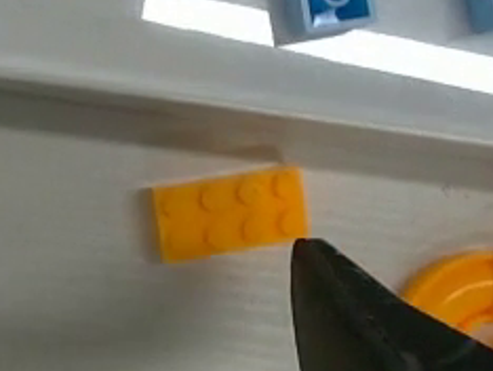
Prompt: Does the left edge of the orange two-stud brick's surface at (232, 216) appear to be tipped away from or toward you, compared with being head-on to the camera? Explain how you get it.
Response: Normal (right, down, forward): (0.23, 0.02, -0.97)
Result: Toward me.

